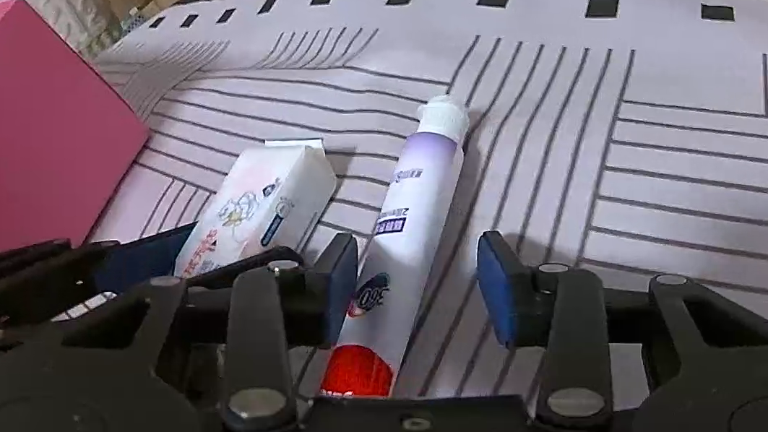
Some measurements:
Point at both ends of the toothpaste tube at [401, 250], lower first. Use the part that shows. [351, 403] and [450, 96]
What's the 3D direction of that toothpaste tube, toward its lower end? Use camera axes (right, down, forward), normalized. x=-0.30, y=0.84, z=-0.45
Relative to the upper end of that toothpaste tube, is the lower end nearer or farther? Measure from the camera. Nearer.
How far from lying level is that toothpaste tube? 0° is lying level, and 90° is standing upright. 2°.
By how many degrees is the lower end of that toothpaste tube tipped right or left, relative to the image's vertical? Left by 18°.
